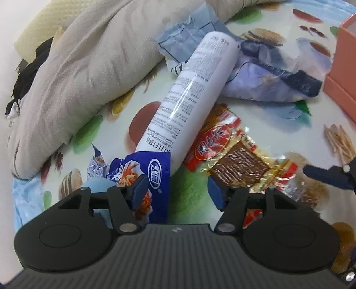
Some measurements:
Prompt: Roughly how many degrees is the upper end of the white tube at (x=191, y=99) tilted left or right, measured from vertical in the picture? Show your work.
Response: Ends: upper (x=229, y=35); lower (x=153, y=165)
Result: 30° right.

